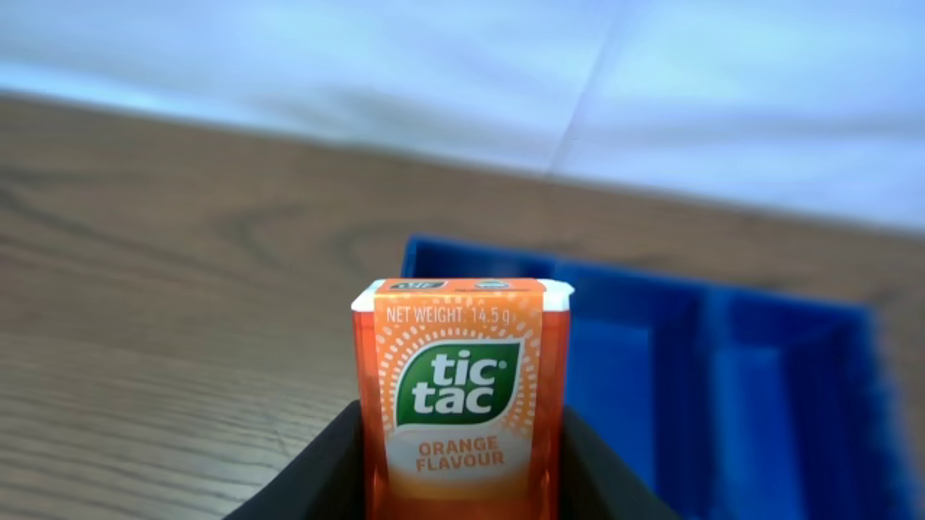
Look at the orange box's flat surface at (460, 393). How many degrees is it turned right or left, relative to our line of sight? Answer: 1° left
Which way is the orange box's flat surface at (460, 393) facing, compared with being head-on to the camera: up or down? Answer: Down
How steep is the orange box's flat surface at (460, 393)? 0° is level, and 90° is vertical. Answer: 37°
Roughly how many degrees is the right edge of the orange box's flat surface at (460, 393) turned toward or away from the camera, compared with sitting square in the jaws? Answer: 2° away from the camera
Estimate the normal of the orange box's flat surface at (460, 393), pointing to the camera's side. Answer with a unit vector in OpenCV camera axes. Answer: (0.00, 0.19, -0.98)
